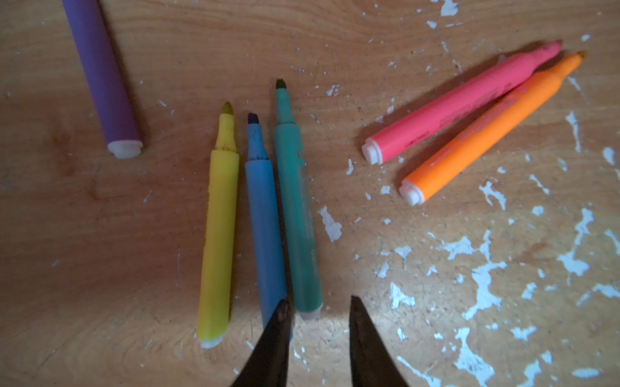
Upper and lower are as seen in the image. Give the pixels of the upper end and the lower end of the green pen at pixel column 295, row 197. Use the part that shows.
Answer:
column 280, row 78 and column 310, row 320
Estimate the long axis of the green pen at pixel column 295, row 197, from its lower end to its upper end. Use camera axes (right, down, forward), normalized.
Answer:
[-0.14, -0.99, 0.01]
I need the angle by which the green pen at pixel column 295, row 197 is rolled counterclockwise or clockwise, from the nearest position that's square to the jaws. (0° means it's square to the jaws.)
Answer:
Counterclockwise by 9°.
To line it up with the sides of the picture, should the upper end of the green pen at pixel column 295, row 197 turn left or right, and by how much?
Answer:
Turn it right by 7°.
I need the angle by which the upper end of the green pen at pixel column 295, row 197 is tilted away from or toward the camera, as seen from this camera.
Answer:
0°.
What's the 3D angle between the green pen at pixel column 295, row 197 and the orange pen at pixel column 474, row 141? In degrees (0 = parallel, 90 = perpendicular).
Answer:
61°.
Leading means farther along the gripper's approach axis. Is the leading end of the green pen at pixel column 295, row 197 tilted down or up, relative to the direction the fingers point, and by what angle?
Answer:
Up by 61°.
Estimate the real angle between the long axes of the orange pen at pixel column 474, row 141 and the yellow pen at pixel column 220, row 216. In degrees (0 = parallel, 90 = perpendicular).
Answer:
49°.
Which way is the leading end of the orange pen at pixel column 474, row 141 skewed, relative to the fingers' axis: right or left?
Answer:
Right.
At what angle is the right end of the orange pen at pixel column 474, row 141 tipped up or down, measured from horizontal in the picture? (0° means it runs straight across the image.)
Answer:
Up by 40°.
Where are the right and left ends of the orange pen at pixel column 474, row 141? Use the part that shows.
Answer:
column 582, row 51 and column 404, row 198
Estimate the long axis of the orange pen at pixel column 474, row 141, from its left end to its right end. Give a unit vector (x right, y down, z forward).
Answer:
[0.80, -0.61, -0.02]
